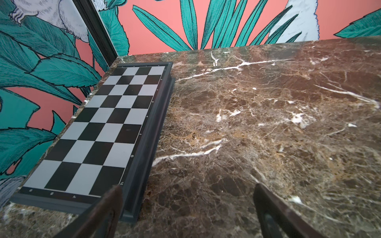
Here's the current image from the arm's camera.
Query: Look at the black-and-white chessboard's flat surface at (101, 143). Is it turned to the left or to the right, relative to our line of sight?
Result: left
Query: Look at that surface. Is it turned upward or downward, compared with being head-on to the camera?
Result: up
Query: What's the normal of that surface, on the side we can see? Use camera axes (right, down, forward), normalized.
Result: [-0.08, -0.64, -0.77]
